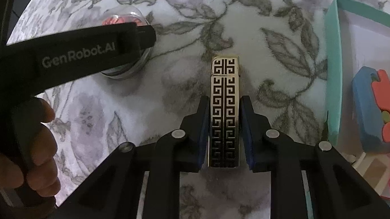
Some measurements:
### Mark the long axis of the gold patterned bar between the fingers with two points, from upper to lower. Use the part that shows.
(x=225, y=55) and (x=224, y=167)

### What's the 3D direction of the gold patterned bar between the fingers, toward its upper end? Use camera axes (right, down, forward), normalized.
[0.06, -0.99, 0.14]

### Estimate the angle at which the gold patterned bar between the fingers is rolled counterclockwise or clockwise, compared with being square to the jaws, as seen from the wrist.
clockwise by 1°

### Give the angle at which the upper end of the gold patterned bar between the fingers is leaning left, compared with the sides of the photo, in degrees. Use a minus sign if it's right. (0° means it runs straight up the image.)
0

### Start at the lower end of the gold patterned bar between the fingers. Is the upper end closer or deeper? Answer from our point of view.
deeper

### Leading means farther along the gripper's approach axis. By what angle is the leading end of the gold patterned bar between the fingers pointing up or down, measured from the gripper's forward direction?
up by 49°

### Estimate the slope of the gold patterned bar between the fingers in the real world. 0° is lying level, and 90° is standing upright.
1°

